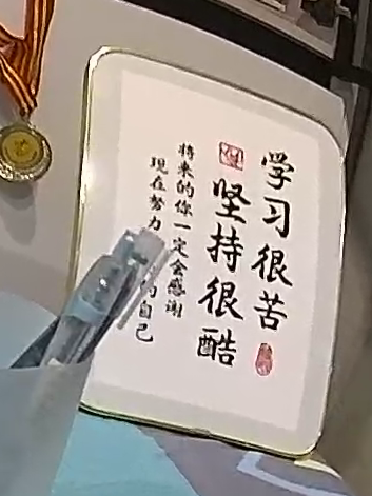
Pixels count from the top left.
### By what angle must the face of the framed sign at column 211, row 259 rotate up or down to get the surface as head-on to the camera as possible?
Turn it down by 9°.

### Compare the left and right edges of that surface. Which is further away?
The right edge.

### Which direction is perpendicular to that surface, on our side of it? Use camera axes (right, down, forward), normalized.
x=0.40, y=-0.17, z=-0.90

